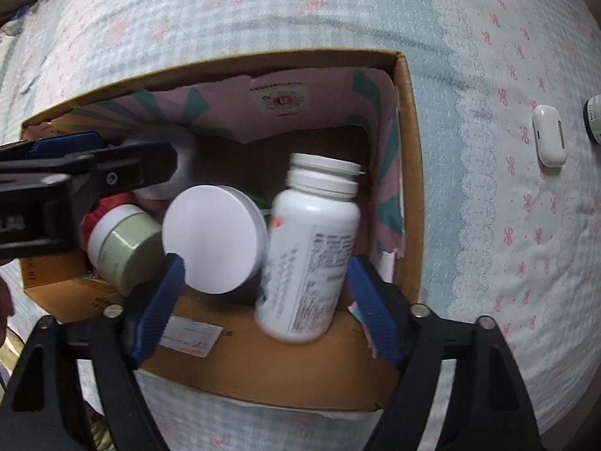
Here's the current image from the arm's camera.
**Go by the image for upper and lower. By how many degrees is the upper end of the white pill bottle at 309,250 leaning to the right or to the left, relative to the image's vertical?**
11 degrees right

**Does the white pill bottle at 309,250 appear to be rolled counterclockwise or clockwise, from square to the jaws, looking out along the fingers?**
CW

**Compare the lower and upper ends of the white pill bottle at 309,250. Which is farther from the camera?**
lower

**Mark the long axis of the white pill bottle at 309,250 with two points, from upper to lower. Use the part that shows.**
324,156 and 289,342

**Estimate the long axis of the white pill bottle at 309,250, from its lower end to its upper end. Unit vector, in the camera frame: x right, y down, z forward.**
x=0.16, y=-0.97, z=-0.16

